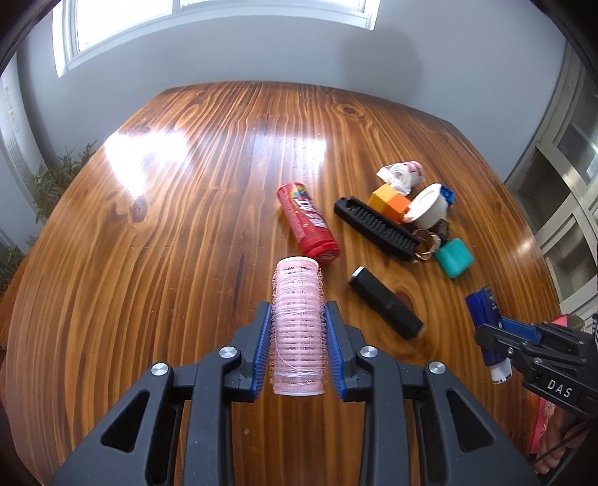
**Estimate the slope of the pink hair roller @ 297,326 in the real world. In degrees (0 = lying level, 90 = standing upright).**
11°.

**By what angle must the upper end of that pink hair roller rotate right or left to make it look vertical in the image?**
0°.

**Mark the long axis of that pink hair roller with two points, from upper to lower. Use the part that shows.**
297,256 and 297,395

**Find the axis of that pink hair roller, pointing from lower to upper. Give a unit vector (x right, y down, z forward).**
x=-0.01, y=-0.91, z=0.41

